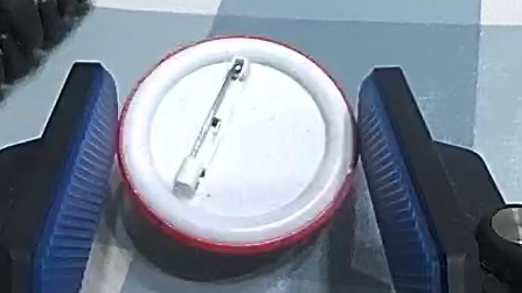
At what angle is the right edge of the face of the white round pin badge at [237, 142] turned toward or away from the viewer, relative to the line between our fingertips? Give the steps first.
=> Normal (right, down, forward): x=-0.04, y=-0.35, z=-0.94
Line between the fingertips: x=1.00, y=0.00, z=0.03
Result: 4° toward the viewer
